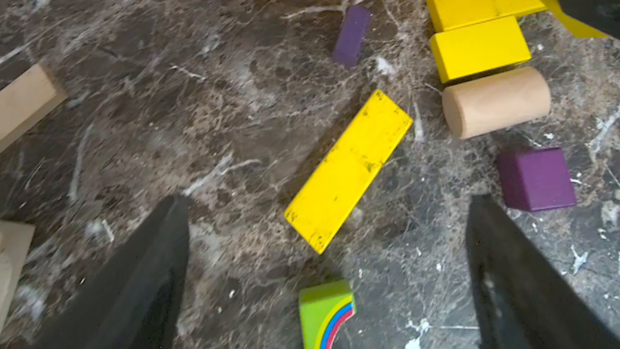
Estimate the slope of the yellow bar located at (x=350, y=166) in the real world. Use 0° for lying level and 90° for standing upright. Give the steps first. Ends: upper (x=395, y=102); lower (x=301, y=235)
Axis, lower to upper (right, down, forward): (0.65, -0.76, 0.01)
Up: (0.02, 0.01, -1.00)
Result: 0 degrees
